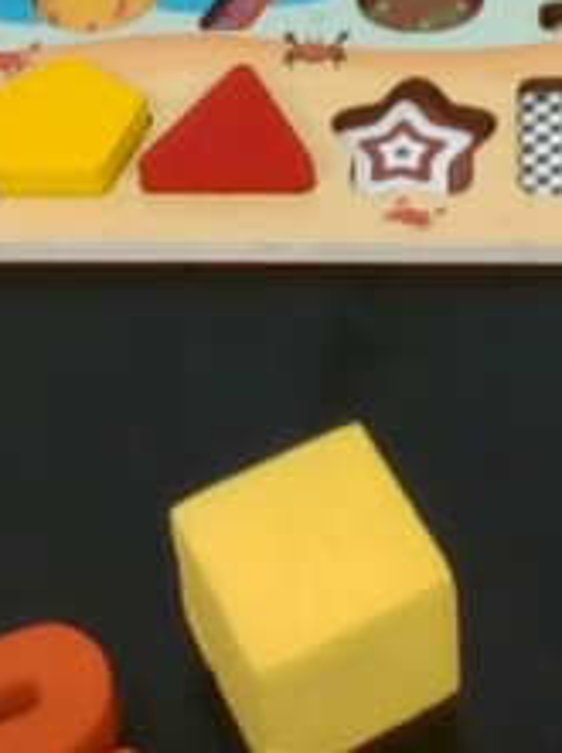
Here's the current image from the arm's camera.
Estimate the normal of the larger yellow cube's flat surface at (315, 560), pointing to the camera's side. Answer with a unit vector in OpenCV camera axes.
(-0.07, -0.59, -0.80)
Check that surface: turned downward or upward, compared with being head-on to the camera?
Up.
